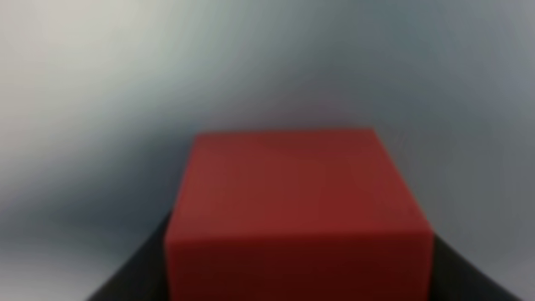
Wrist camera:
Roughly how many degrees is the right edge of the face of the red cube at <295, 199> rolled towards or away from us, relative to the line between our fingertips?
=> 0 degrees
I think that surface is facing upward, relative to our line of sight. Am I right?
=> yep
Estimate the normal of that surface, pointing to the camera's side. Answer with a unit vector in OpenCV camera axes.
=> x=0.00, y=-0.81, z=-0.59
